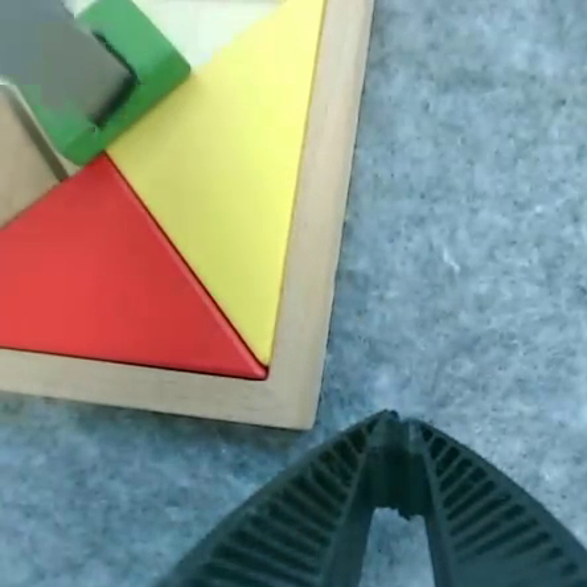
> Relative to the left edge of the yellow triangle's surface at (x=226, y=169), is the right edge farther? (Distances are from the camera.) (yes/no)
no
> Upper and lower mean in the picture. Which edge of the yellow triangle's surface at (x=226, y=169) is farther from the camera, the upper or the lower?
upper
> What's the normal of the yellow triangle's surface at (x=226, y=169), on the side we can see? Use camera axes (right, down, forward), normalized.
(-0.29, -0.17, -0.94)
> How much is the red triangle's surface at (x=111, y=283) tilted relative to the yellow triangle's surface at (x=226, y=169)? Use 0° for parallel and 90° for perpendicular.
1°
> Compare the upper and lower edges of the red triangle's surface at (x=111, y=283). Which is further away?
upper
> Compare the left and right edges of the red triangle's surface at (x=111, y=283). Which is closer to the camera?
right
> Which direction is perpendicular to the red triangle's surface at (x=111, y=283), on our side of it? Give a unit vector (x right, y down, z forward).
(-0.32, -0.17, -0.93)
